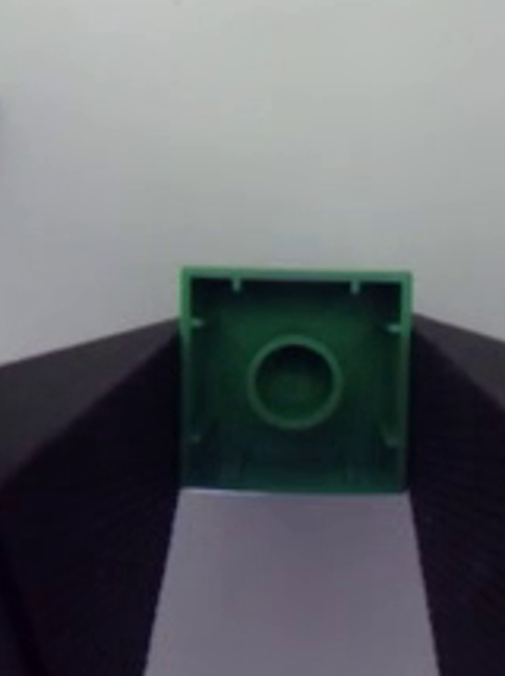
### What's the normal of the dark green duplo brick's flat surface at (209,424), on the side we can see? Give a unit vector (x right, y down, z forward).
(-0.05, 0.14, -0.99)

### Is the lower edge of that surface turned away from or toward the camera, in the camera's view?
Away.

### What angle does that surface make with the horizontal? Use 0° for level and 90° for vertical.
2 deg.

